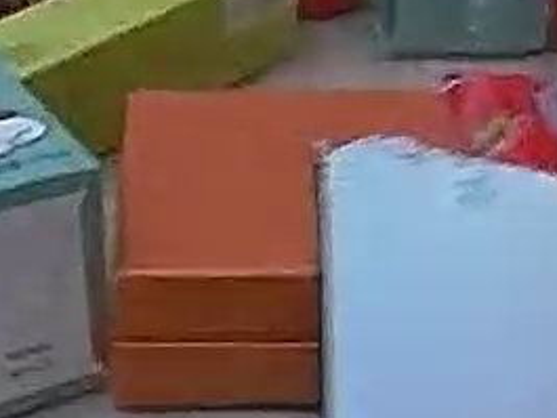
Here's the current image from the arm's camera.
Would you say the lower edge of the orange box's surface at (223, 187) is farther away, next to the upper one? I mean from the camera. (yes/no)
No.
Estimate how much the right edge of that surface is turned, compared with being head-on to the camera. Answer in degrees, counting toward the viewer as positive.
-1
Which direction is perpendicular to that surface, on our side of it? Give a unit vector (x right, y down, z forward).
x=0.04, y=-0.83, z=-0.55
